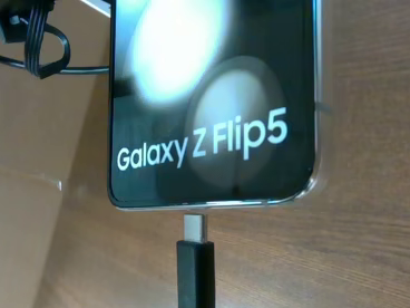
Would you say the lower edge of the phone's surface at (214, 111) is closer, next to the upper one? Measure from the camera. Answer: yep
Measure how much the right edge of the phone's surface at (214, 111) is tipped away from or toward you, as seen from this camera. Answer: 41° toward
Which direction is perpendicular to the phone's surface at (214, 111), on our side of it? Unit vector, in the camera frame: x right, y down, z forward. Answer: x=-0.65, y=-0.15, z=-0.74
